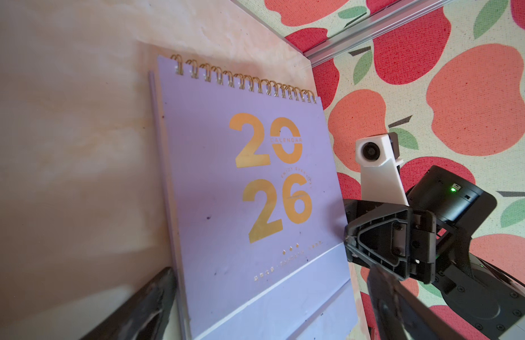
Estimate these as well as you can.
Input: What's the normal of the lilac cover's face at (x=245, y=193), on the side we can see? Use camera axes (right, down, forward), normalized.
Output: x=0.62, y=-0.19, z=-0.76
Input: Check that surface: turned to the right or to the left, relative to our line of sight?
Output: To the right
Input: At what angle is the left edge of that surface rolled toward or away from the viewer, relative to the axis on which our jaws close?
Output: Toward the viewer by 40°
